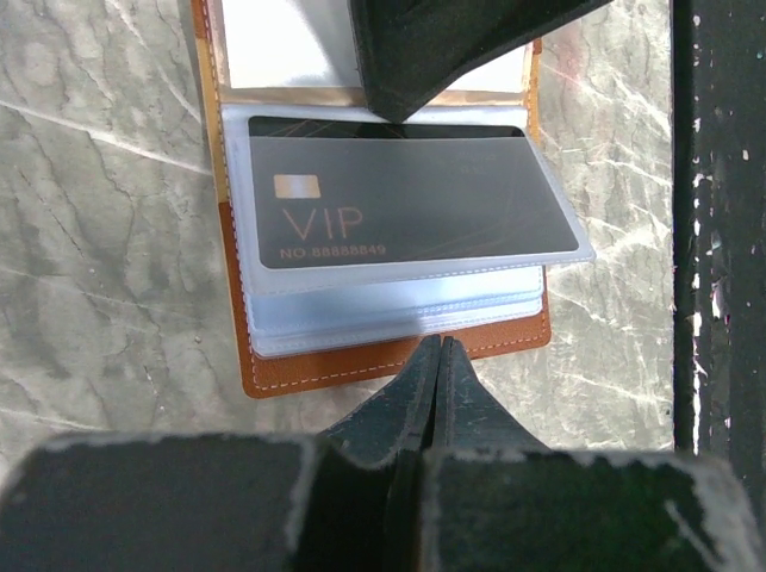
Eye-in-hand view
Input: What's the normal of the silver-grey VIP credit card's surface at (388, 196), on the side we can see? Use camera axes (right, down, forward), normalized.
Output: (0.16, -0.50, -0.85)
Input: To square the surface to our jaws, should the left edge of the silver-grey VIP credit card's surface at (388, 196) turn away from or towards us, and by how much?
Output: turn it 17° away from us
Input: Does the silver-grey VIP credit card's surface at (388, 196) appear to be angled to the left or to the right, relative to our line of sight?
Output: to the right
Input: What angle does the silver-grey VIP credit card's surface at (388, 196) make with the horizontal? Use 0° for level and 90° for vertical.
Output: 35°
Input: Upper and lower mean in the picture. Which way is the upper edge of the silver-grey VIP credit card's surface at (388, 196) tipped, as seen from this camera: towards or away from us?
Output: away from us
